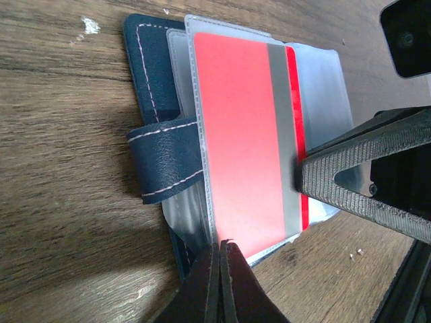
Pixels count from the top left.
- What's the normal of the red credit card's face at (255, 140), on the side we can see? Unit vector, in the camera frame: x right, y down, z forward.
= [0.60, 0.00, -0.80]
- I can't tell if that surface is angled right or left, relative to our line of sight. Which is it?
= Right.
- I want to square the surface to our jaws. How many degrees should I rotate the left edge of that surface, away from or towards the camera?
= Turn it 38° away from the camera.
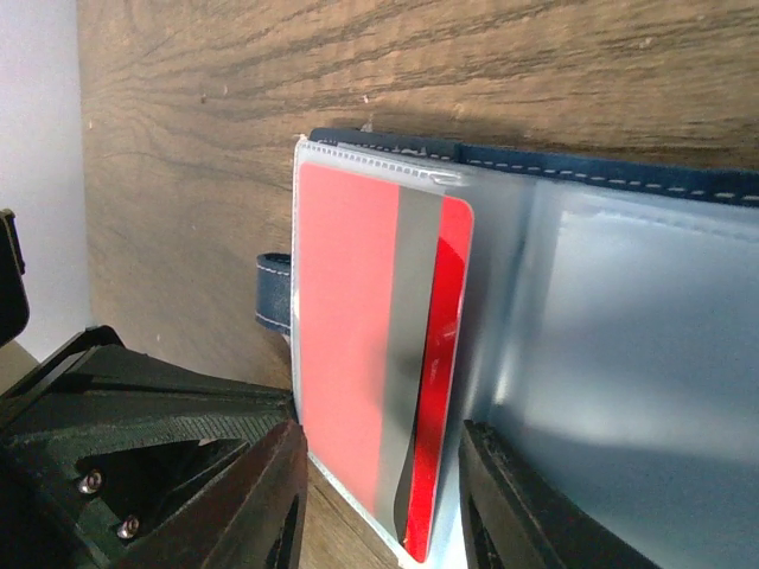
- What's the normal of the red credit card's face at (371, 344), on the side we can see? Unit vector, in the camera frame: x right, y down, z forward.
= [-0.76, 0.19, -0.62]
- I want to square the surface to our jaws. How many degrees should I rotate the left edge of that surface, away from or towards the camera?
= Turn it 49° towards the camera.
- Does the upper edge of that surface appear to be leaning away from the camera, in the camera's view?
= No.
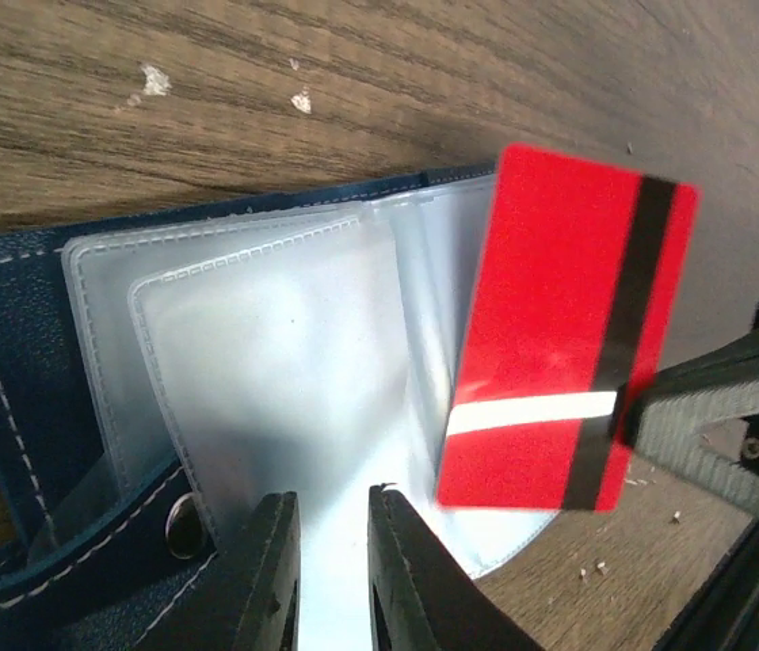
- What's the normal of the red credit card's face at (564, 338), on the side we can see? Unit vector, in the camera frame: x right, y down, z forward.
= [0.24, 0.18, -0.96]
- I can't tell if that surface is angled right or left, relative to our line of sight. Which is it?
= Right.
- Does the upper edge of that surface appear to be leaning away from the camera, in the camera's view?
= No.
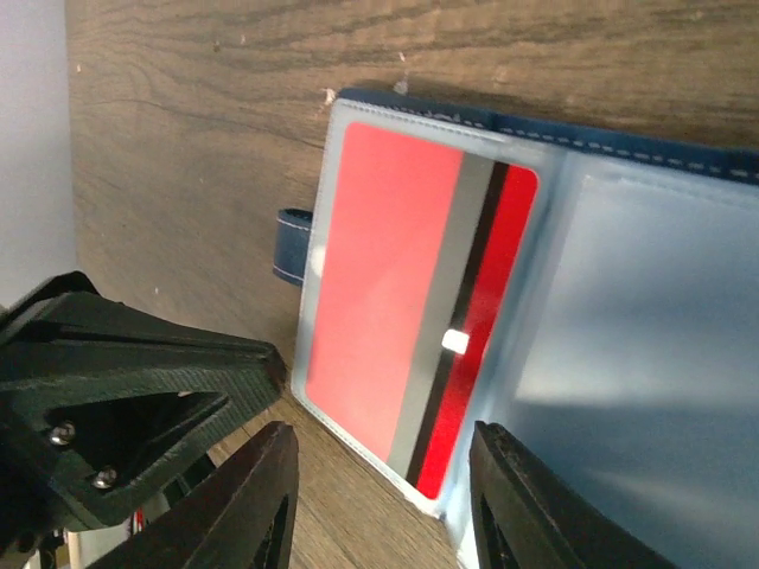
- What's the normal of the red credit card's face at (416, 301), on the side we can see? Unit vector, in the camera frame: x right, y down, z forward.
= [-0.69, 0.15, -0.71]
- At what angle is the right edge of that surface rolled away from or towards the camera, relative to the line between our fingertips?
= 43° towards.
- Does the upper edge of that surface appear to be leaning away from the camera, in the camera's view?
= No.
